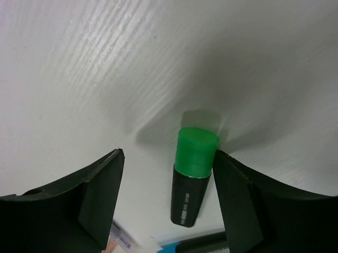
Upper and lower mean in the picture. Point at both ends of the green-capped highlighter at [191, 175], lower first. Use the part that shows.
[182, 225] and [199, 128]

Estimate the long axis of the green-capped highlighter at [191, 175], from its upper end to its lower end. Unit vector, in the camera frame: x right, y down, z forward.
(-0.07, 0.85, 0.53)

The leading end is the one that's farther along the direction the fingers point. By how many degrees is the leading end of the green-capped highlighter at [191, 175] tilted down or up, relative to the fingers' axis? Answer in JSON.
{"direction": "up", "degrees": 73}

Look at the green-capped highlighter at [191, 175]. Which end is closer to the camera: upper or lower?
upper

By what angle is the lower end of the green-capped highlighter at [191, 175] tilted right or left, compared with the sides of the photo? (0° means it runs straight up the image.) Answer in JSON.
{"direction": "left", "degrees": 10}

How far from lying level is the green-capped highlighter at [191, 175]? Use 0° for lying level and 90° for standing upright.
3 degrees

